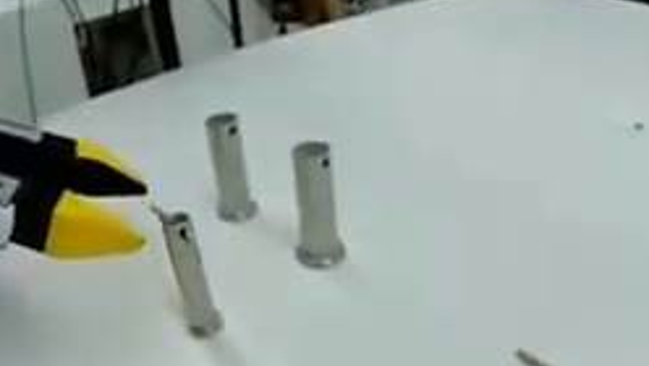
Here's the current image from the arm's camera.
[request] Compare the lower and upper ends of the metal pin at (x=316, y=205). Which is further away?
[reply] lower
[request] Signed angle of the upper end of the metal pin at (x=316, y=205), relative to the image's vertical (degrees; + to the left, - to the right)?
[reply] 5
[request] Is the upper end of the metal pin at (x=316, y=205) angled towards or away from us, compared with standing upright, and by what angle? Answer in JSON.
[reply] {"direction": "away", "degrees": 1}
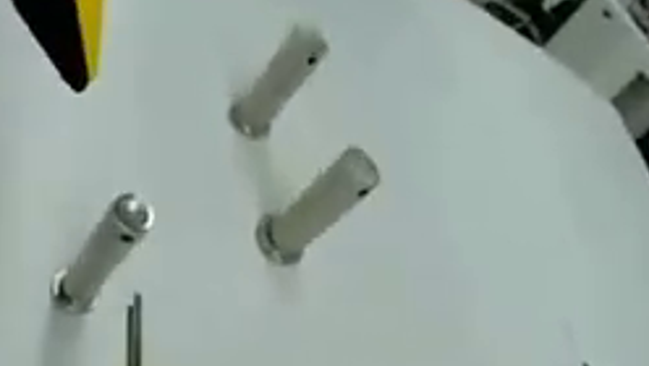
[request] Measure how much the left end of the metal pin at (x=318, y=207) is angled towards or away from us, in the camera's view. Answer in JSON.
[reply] {"direction": "away", "degrees": 39}
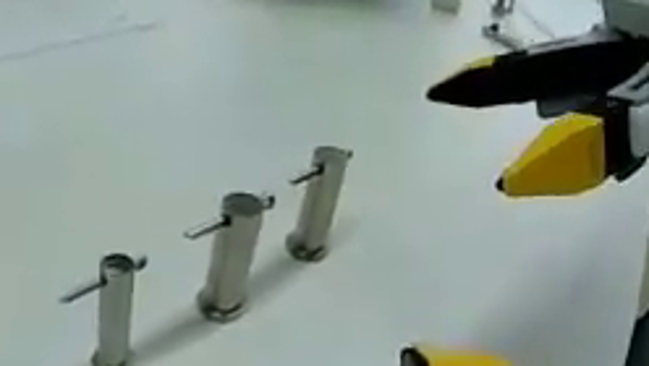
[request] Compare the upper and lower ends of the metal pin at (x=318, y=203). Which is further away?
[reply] lower
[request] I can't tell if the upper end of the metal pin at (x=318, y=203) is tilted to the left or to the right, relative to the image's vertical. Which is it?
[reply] right
